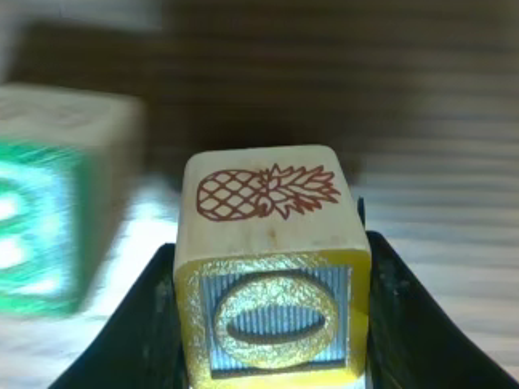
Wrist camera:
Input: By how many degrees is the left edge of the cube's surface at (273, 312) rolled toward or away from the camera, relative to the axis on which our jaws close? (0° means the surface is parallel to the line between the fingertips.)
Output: 3° toward
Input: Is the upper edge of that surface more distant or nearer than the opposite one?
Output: nearer
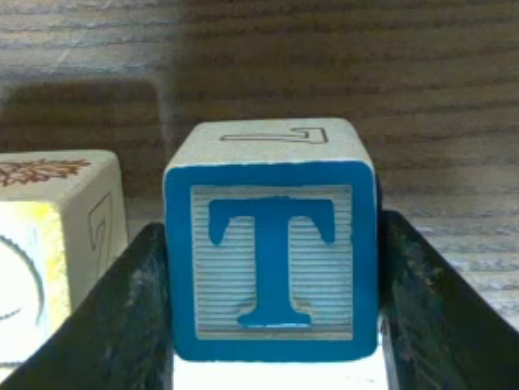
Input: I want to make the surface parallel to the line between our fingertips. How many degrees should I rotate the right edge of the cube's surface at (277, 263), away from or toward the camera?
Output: turn it 2° away from the camera
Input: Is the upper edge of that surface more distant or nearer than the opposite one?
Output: nearer
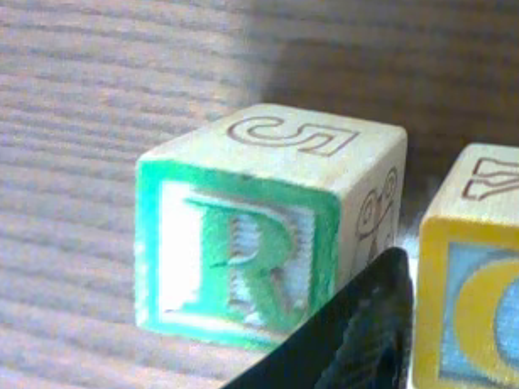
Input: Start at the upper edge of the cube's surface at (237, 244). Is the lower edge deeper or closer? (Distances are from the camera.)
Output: deeper
